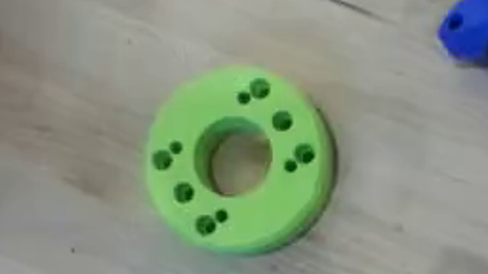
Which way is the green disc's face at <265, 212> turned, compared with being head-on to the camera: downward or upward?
up
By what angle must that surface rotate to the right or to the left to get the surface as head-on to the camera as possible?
turn it 17° right
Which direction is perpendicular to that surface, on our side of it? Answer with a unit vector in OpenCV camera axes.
[-0.32, -0.28, -0.91]
